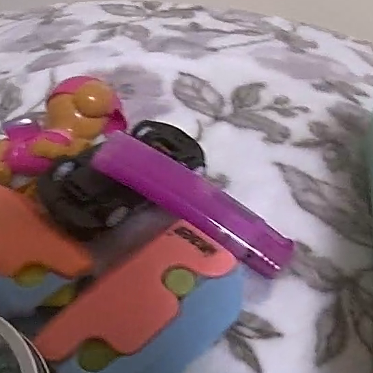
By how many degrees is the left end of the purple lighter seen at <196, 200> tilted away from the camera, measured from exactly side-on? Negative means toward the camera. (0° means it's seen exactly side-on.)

0

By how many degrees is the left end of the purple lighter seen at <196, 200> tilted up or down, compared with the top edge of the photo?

33° up.

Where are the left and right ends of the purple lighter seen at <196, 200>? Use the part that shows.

<99, 143> and <286, 267>

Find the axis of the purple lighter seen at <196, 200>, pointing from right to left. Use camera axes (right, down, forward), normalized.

[-0.83, -0.55, 0.03]

